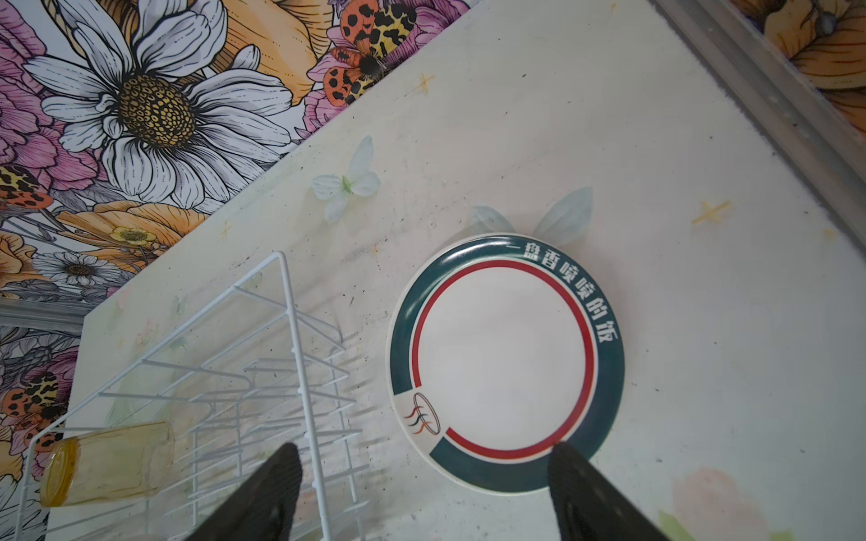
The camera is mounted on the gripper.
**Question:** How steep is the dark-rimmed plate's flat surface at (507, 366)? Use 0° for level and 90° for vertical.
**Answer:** 3 degrees

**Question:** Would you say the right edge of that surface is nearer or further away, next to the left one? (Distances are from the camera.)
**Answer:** nearer

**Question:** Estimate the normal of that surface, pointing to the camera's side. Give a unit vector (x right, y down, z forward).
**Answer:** [-0.47, -0.30, -0.83]

